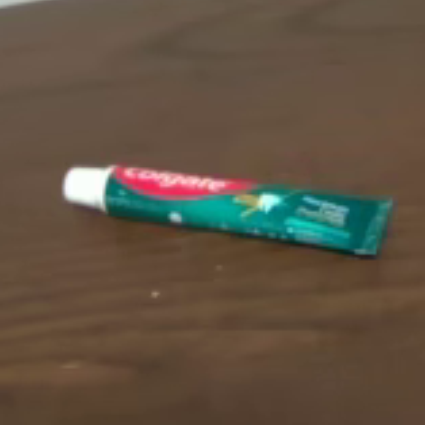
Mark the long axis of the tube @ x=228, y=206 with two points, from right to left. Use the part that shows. x=388, y=231 and x=64, y=181
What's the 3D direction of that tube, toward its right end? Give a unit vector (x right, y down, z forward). (0.92, 0.15, -0.37)
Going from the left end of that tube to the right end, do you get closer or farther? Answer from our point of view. closer
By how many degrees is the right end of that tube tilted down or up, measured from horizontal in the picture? down by 9 degrees
